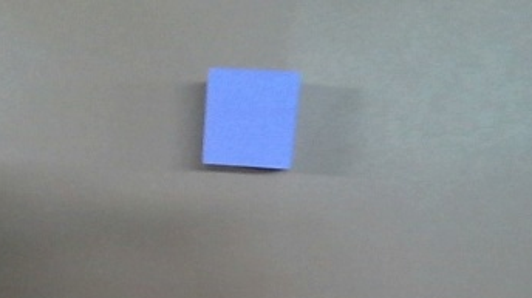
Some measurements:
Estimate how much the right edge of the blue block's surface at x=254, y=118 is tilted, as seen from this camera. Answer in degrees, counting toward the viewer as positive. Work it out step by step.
Normal (right, down, forward): (-0.06, 0.01, -1.00)
Result: 4
